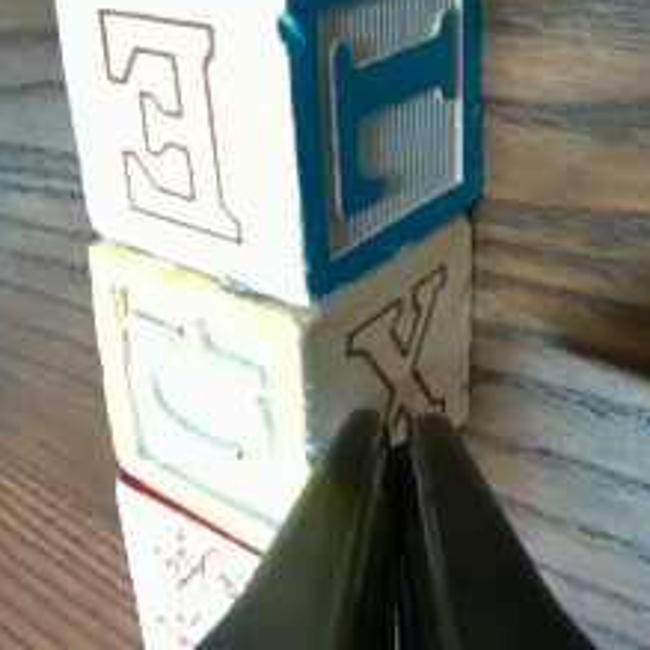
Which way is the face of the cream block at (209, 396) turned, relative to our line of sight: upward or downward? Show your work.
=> Normal (right, down, forward): [-0.57, 0.44, -0.69]
Result: Downward.
